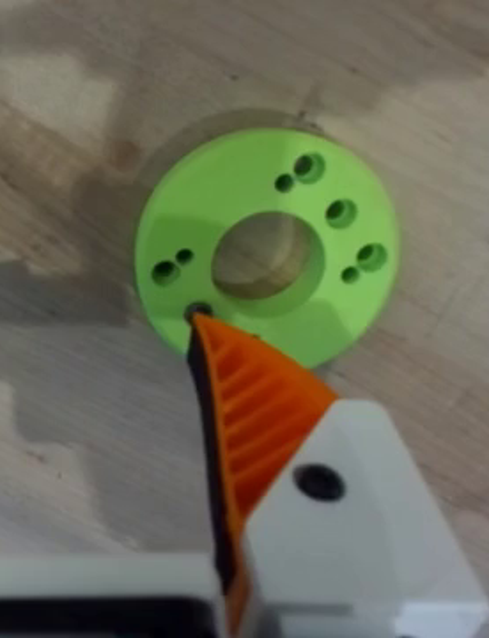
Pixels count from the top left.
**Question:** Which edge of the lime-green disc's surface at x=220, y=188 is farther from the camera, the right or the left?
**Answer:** The right edge.

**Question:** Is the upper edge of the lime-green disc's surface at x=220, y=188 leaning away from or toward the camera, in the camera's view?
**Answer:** Toward the camera.

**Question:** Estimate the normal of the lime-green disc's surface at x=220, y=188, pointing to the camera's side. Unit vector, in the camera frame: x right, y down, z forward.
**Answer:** (0.19, 0.37, -0.91)

